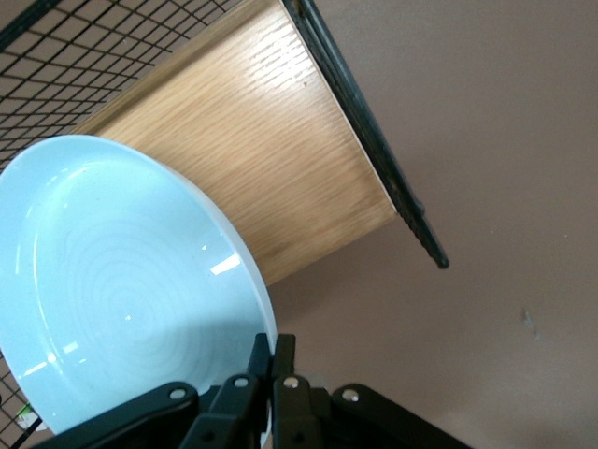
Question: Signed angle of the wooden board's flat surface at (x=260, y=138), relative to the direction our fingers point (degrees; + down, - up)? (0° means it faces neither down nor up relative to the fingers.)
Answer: 11

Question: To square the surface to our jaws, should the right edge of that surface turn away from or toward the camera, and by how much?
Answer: turn it 5 degrees away from the camera

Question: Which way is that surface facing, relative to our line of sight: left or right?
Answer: left

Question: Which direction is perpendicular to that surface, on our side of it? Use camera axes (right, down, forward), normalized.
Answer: (-0.08, 0.30, -0.95)

